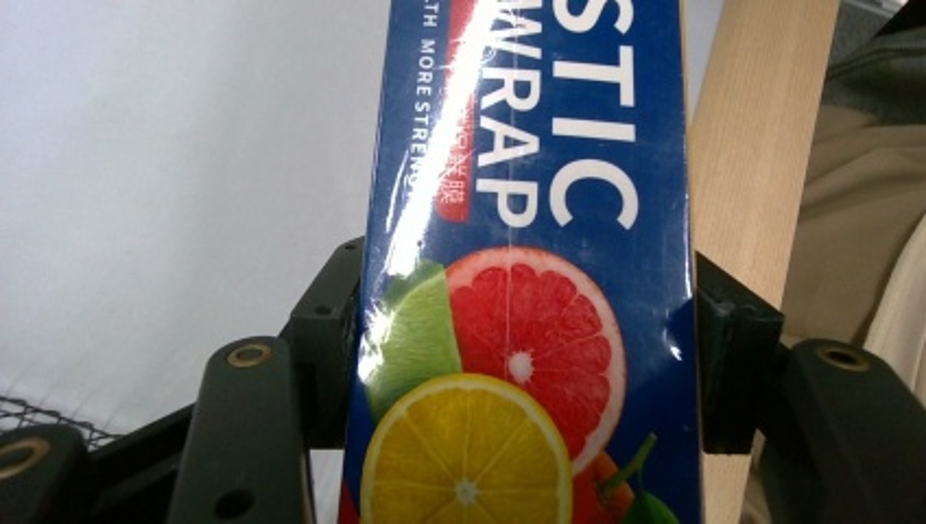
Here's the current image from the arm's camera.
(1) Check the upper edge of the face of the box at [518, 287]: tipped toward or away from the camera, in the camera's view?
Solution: away
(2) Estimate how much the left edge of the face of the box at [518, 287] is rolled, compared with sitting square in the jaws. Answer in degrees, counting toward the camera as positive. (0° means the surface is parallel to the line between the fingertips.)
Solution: 0
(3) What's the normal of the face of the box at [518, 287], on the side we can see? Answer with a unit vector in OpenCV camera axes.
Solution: (0.01, -0.23, -0.97)
